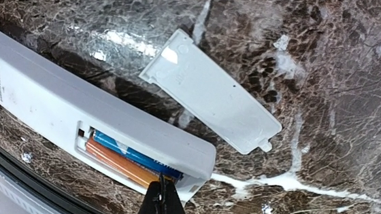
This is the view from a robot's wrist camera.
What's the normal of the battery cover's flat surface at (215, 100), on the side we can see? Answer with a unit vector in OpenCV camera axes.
(-0.17, 0.52, -0.83)
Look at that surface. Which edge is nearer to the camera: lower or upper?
Upper
